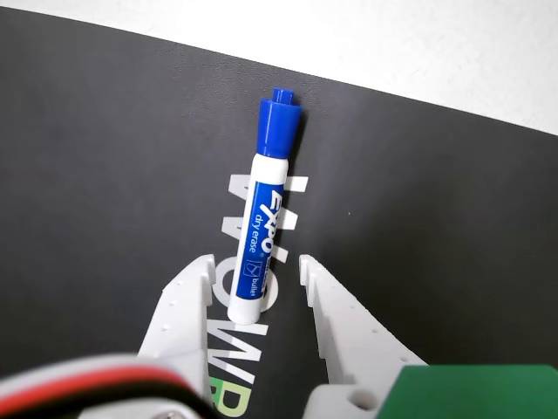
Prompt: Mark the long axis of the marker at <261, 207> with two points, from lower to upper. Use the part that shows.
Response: <240, 324> and <283, 89>

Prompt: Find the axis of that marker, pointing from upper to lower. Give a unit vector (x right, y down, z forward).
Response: [-0.19, 0.92, 0.34]

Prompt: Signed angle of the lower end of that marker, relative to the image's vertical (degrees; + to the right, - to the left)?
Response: -10

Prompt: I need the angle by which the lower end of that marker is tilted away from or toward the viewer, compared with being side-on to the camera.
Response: Away from the viewer by 23°.

